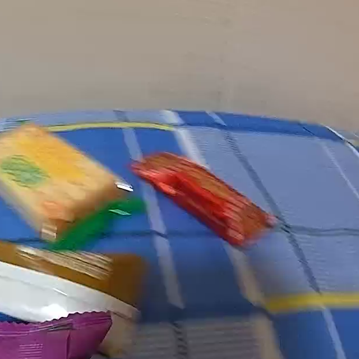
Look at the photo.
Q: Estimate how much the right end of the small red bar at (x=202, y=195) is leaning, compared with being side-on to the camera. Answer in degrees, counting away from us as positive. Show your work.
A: Ends: right (x=264, y=241); left (x=137, y=153)
Axis, left to right (right, down, forward): (0.78, 0.48, -0.40)
Result: -20
